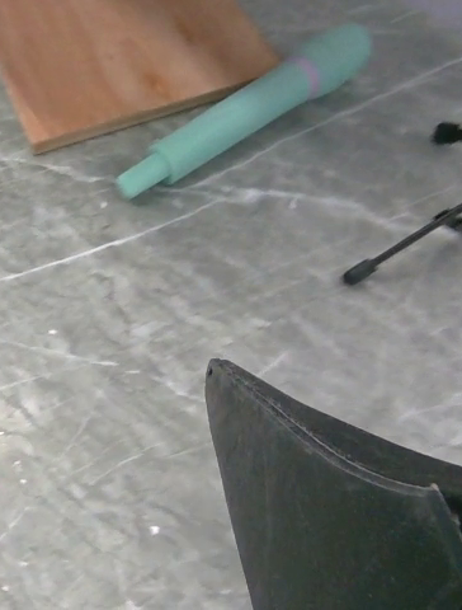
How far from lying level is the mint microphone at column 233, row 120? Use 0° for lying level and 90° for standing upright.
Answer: 4°.
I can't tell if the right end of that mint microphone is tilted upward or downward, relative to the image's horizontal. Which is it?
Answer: Up.
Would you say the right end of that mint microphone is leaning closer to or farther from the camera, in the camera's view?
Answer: Farther.
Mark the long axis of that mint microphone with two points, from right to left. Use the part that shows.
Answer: column 369, row 35 and column 119, row 191
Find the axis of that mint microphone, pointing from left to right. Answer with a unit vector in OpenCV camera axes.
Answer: x=0.74, y=-0.54, z=0.39
